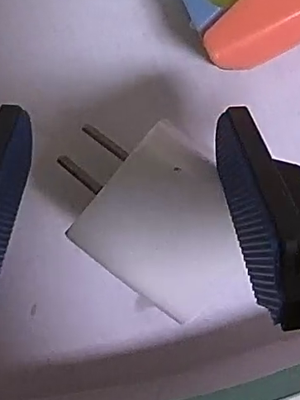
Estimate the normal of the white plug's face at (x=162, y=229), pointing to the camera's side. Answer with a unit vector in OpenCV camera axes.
x=-0.12, y=0.22, z=-0.97
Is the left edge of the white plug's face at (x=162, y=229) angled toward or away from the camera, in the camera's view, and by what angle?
6° away from the camera.
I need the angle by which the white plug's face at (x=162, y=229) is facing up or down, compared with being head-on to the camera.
16° down.
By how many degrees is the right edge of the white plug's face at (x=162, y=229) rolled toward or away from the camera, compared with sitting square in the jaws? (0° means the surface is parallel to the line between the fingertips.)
11° toward the camera.
